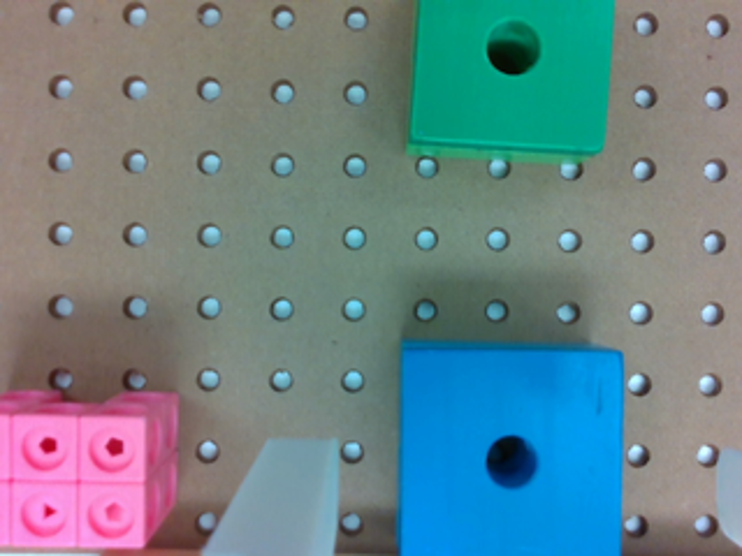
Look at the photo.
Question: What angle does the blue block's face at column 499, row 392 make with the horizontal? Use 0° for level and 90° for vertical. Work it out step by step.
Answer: Normal (right, down, forward): [0.03, 0.05, -1.00]
Up: [0.02, 0.02, -1.00]
Result: 2 degrees

